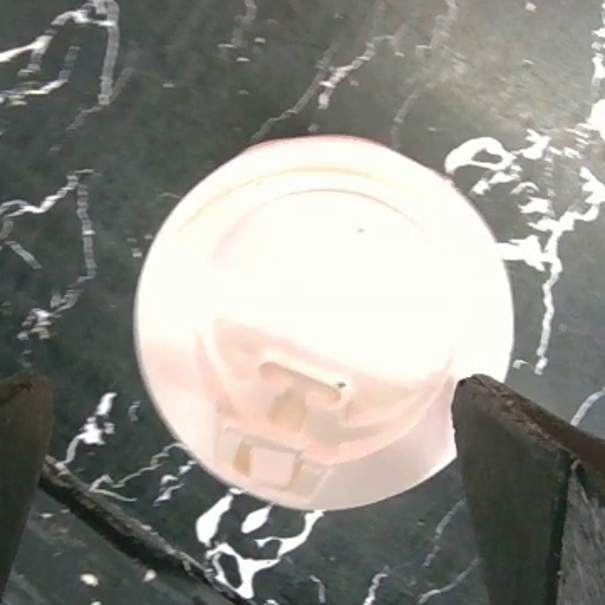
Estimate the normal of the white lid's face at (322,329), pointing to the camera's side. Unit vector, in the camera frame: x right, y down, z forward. x=0.00, y=0.14, z=-0.99
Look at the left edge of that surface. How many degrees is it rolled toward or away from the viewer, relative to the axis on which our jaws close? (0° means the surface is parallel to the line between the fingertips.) 2 deg away
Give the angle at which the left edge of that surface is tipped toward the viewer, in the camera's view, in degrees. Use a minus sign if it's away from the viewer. 1
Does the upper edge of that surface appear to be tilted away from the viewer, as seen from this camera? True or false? False
